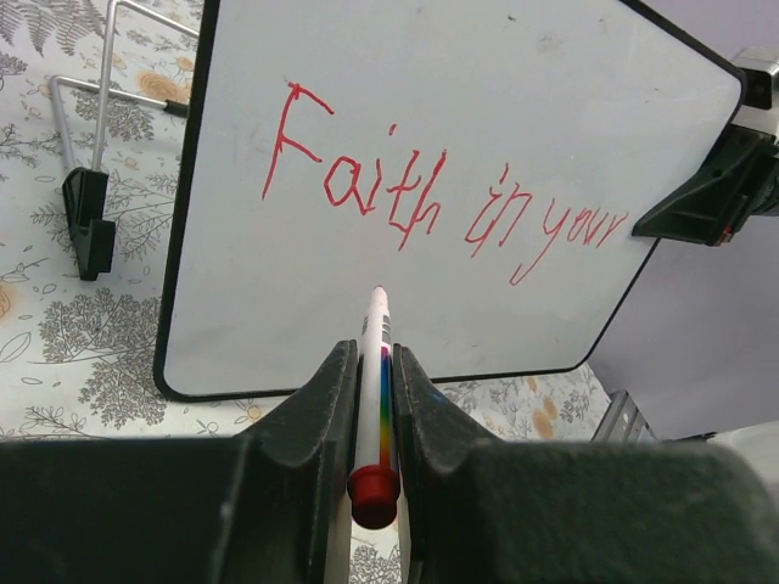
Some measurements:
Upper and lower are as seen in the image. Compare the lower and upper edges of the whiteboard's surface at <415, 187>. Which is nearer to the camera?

upper

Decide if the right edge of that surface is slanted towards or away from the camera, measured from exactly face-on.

away

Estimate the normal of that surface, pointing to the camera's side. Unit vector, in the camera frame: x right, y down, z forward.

x=0.46, y=0.54, z=-0.70

